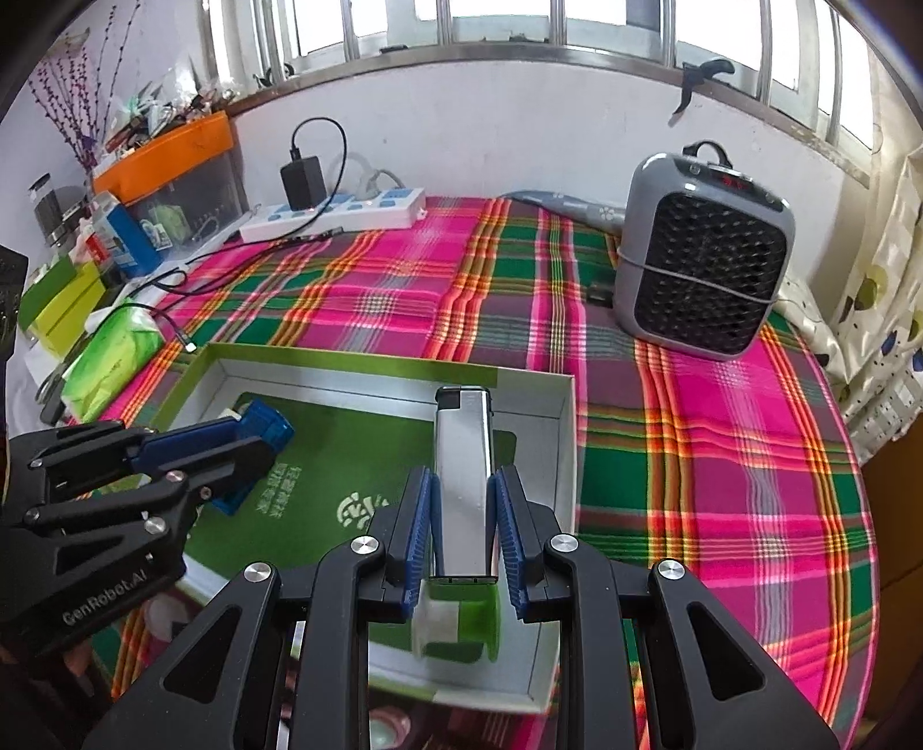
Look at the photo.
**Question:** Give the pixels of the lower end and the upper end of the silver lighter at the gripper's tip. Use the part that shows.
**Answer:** (463,578) and (463,386)

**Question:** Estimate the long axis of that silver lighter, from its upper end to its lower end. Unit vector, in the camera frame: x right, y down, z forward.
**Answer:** [0.00, 0.82, -0.57]

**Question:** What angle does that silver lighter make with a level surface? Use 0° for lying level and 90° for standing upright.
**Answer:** 8°

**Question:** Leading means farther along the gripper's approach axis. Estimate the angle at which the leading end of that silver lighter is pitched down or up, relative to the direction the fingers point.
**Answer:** 42° up

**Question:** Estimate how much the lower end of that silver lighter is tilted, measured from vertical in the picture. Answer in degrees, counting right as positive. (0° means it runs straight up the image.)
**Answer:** 0

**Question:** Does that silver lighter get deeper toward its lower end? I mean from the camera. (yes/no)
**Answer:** no

